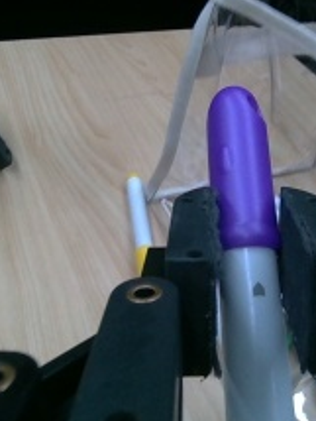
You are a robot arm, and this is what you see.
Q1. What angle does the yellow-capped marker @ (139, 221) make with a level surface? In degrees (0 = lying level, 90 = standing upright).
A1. 1 deg

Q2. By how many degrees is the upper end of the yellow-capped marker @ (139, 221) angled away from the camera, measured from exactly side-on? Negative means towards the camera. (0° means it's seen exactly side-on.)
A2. 41

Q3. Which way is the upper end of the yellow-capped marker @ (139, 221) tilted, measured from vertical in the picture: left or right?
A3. left

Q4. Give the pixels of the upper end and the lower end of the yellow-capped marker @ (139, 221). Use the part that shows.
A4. (132, 176) and (146, 267)

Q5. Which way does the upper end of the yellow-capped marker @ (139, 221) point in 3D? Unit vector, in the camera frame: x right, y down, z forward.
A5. x=-0.14, y=-0.73, z=0.67

